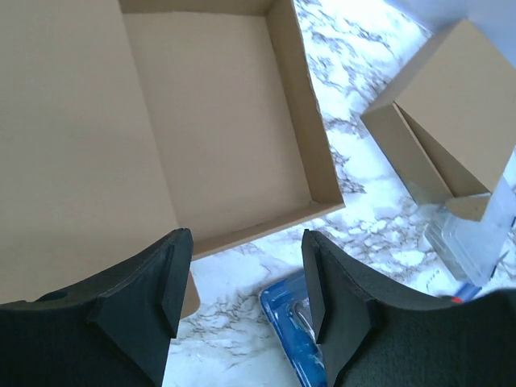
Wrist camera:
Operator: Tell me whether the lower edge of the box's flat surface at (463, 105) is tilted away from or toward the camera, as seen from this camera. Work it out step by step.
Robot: Normal (right, down, forward): (0.28, -0.30, -0.91)
Result: toward the camera
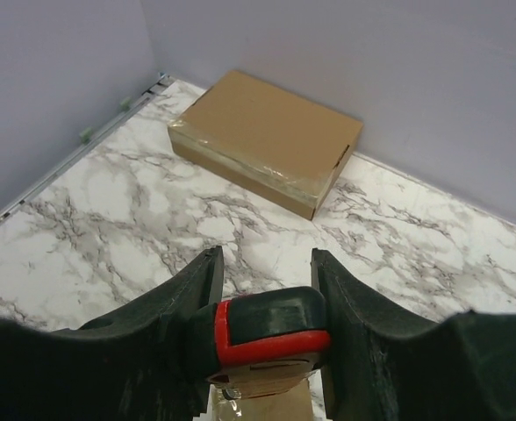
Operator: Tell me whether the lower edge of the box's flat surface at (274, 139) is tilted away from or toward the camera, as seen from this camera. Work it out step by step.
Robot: Normal (right, down, forward): (0.02, -0.55, -0.83)
Result: toward the camera
